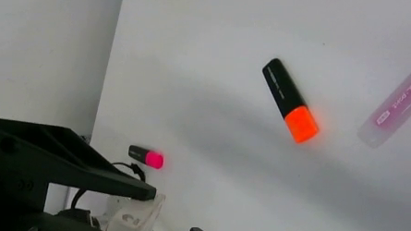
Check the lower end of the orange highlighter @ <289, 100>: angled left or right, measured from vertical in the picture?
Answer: right
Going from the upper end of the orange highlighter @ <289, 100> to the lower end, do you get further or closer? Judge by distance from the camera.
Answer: closer
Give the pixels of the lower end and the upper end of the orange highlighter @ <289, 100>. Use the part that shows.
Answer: <309, 139> and <269, 61>
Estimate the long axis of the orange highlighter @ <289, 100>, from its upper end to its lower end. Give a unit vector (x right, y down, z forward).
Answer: [0.32, 0.80, -0.51]
